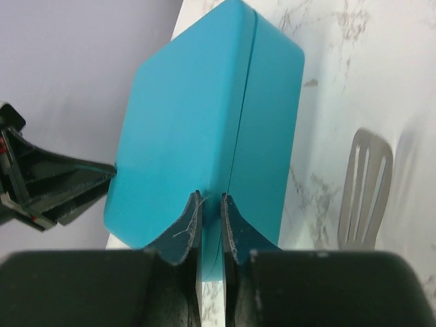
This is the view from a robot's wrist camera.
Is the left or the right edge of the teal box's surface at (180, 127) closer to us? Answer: the right edge
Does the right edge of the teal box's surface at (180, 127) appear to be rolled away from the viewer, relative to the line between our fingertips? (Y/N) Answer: N
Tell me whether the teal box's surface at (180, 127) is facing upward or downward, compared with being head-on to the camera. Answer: upward
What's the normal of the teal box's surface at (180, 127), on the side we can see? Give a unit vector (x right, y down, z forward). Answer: x=-0.76, y=-0.20, z=-0.61
